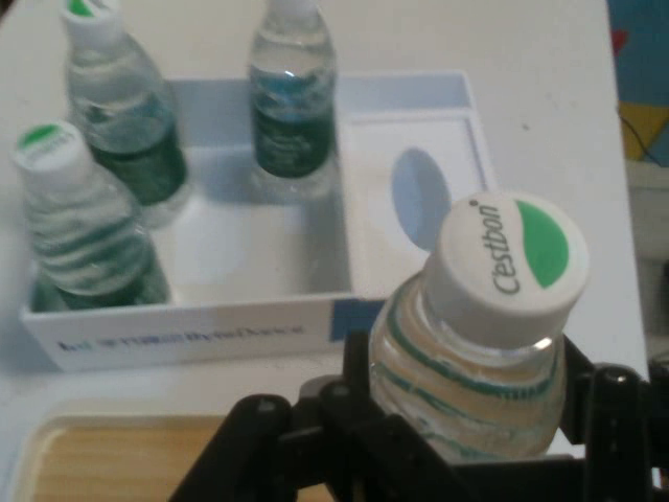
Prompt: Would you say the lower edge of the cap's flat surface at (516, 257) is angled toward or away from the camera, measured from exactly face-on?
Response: toward

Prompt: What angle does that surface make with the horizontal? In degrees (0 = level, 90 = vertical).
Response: 4 degrees

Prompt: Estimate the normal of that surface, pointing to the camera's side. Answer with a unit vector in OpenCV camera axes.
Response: [0.06, -0.60, -0.80]

